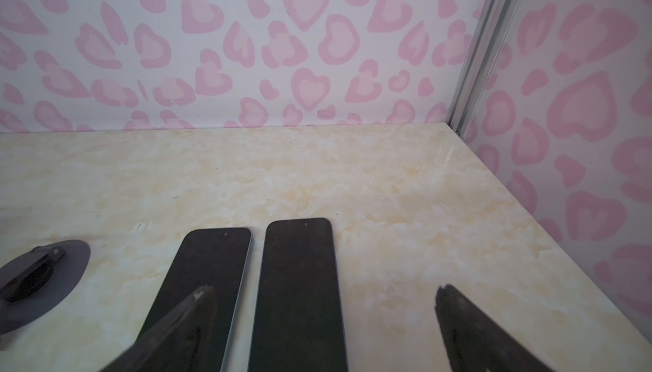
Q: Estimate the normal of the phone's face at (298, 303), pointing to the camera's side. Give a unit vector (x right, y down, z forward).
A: x=0.01, y=-0.72, z=-0.69
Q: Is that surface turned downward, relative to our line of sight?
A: No
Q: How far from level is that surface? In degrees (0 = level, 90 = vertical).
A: 1 deg
